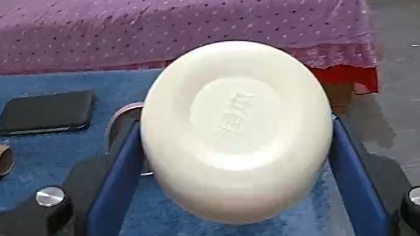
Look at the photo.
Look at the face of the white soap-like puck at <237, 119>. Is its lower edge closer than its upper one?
yes
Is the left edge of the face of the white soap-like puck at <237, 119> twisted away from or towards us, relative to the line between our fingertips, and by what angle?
away from us by 3°
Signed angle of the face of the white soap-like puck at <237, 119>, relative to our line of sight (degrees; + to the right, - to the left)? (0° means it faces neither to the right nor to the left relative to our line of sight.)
-3
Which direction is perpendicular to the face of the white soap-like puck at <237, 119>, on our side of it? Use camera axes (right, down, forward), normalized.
(-0.10, -0.49, -0.87)
